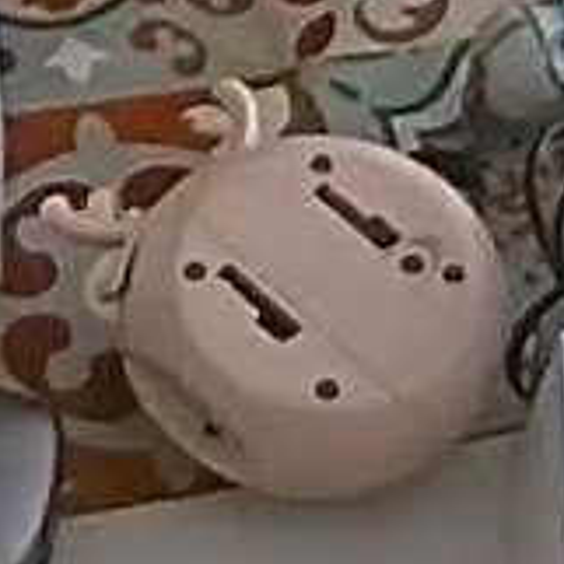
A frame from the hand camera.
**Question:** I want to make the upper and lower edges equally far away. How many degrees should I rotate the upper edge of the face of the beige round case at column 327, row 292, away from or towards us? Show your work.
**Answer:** Normal (right, down, forward): x=0.12, y=-0.50, z=-0.86
Result: turn it 30° towards us

